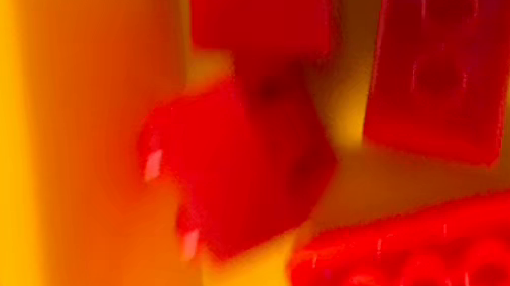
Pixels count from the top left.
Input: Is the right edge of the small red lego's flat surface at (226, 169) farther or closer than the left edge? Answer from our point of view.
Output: Farther
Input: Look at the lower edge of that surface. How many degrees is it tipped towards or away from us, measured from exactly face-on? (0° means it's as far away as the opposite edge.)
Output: Towards by 2°
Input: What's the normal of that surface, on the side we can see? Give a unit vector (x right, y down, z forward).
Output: x=0.34, y=-0.07, z=-0.94
